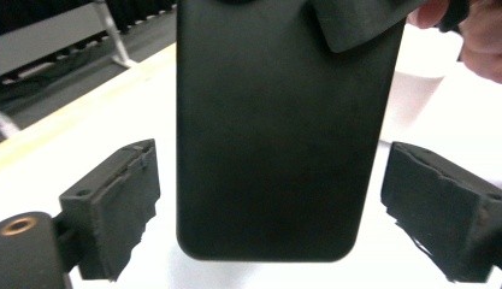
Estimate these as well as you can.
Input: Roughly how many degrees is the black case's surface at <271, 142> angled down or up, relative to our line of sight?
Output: Down by 16°
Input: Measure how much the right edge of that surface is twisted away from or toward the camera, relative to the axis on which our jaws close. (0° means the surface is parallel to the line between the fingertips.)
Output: Away by 1°
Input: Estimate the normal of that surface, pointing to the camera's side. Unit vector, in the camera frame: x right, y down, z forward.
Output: x=0.03, y=0.28, z=-0.96
